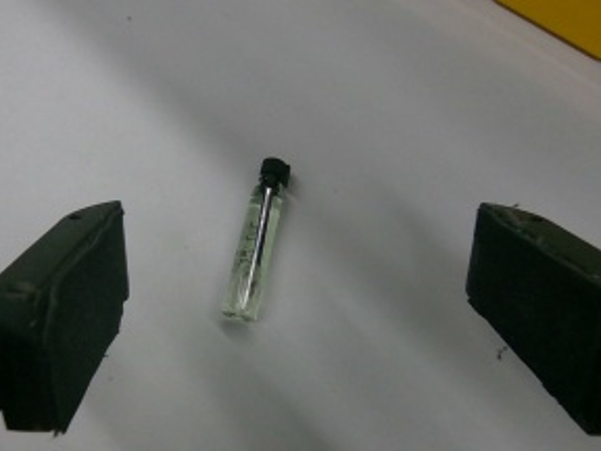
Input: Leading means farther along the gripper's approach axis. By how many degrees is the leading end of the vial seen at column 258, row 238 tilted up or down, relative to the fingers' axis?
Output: 48° up.
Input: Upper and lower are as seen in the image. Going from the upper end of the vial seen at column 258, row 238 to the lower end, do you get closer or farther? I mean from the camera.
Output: Closer.
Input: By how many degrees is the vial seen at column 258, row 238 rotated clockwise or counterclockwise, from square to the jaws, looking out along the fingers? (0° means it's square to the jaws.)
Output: 17° clockwise.
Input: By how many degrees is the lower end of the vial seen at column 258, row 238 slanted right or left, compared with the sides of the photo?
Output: 14° left.
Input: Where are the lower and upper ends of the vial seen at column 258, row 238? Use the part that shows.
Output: column 238, row 319 and column 277, row 158
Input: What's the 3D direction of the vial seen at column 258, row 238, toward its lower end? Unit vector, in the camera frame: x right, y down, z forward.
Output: x=-0.19, y=0.91, z=-0.36
